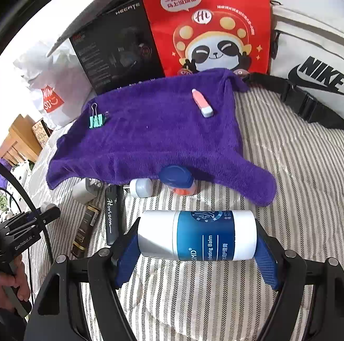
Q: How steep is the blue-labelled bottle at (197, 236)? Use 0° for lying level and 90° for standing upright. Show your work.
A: Ends: right (256, 235); left (137, 232)
Axis, left to right (right, down, forward): [0.97, -0.02, -0.23]
Up: [-0.28, -0.55, -0.79]
Result: 5°
